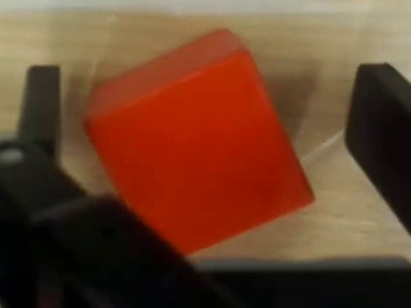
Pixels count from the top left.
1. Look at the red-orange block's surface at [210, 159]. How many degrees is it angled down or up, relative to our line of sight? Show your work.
Normal (right, down, forward): (0.09, 0.25, -0.96)
Result: 15° down.
